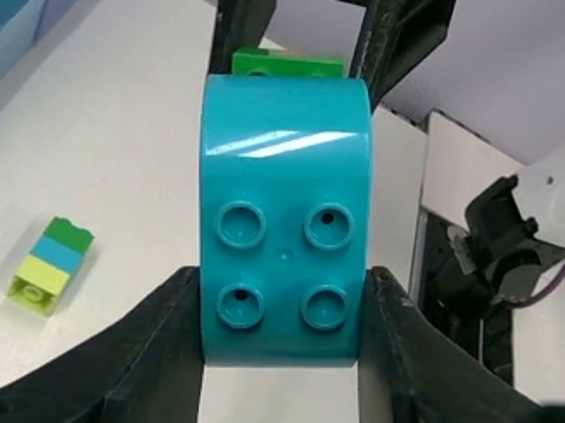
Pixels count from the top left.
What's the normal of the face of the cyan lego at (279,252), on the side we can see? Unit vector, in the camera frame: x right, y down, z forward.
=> (0.05, 0.26, -0.96)
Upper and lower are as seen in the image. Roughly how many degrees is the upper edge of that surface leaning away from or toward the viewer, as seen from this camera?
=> 19° toward the viewer
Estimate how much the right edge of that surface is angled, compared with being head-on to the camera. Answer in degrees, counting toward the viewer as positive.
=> -2
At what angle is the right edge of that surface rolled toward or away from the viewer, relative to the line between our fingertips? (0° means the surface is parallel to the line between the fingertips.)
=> 4° away from the viewer
